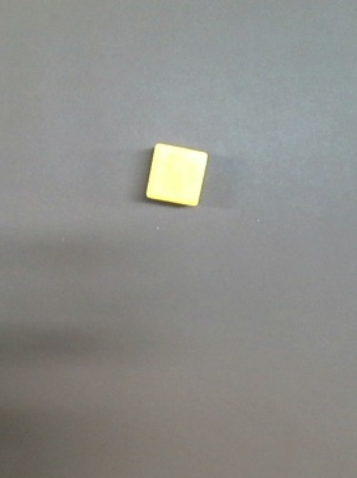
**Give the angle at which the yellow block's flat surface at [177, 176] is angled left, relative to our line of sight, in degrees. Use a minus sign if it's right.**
-4

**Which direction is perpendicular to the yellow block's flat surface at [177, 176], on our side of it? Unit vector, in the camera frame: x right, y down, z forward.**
[0.08, 0.09, -0.99]

